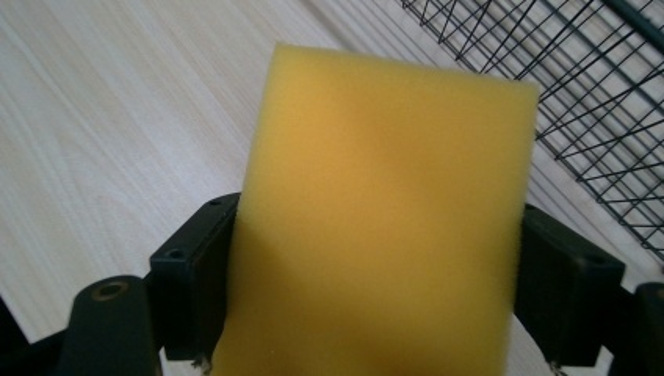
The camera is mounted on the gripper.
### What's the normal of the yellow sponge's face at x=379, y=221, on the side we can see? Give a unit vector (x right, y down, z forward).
(-0.04, -0.05, -1.00)

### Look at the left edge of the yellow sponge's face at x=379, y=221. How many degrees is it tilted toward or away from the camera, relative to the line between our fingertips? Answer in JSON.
{"direction": "away", "degrees": 3}

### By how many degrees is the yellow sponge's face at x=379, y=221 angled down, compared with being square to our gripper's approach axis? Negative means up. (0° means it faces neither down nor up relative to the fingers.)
-20

